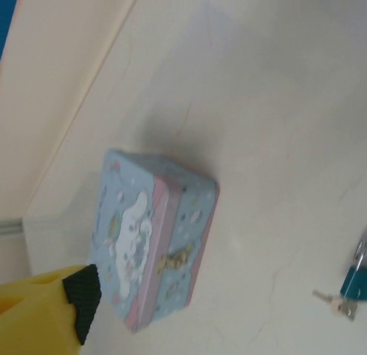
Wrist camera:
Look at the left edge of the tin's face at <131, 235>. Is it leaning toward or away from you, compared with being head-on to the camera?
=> away
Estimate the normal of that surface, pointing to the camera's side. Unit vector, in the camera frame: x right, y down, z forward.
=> (-0.75, 0.01, -0.66)
